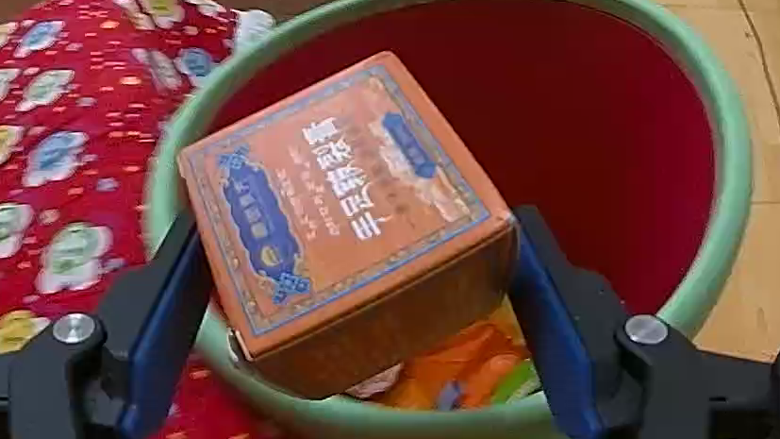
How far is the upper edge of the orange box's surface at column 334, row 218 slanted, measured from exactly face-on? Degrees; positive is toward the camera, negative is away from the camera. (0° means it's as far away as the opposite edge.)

-26

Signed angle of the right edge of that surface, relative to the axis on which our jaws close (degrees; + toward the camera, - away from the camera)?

9

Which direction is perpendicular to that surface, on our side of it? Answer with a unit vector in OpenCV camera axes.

(-0.11, -0.43, -0.90)

